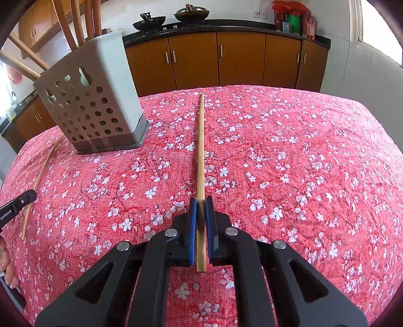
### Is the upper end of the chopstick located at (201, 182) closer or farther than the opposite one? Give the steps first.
Ends: upper (201, 92); lower (200, 272)
Axis, lower to upper (right, down, forward): (0.00, -0.76, 0.65)
Result: farther

